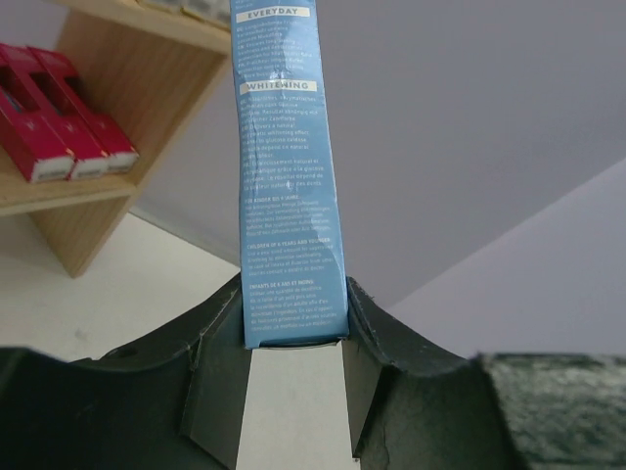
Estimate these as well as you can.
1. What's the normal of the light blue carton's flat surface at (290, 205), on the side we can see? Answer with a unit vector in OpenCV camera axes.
(0.06, -0.22, -0.97)
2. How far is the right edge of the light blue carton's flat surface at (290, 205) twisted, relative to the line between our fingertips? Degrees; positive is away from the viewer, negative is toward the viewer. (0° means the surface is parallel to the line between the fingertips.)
4
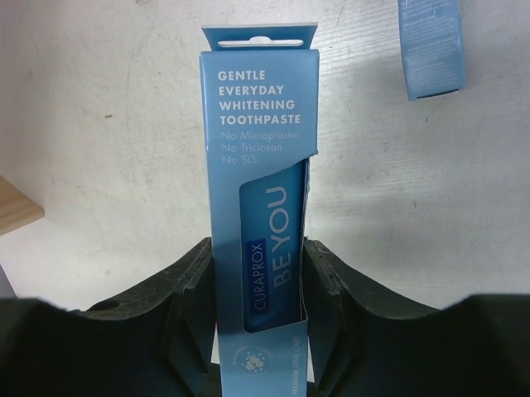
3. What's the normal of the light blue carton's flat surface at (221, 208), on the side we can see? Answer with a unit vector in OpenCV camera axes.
(0.01, 0.29, -0.96)
